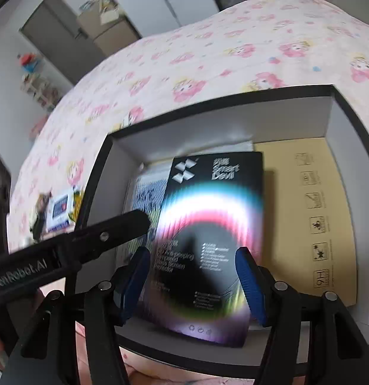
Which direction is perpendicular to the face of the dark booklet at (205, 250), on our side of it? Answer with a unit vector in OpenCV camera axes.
(-0.40, -0.41, -0.82)
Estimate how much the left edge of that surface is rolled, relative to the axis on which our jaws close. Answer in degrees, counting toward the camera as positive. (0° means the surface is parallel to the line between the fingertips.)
-22
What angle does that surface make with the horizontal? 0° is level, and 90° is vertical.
1°
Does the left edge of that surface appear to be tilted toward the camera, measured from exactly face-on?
nope
